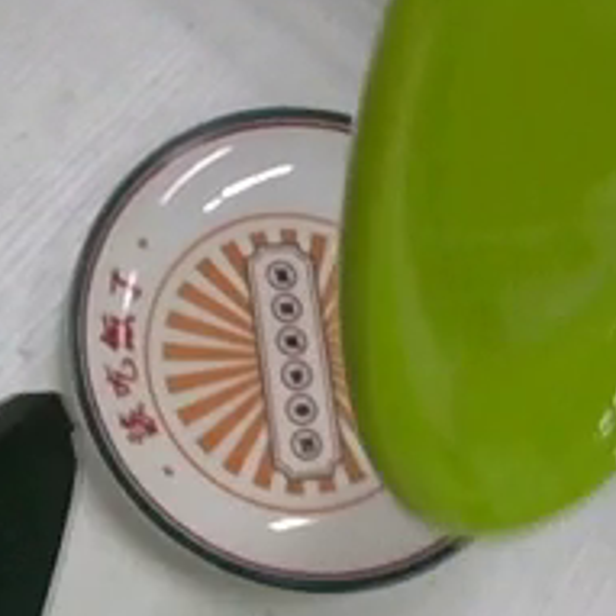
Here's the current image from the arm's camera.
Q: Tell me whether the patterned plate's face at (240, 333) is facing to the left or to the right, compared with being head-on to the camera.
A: Right.
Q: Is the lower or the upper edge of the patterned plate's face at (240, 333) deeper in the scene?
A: Upper.
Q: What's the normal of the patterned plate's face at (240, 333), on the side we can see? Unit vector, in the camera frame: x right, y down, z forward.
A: [0.32, -0.28, -0.91]
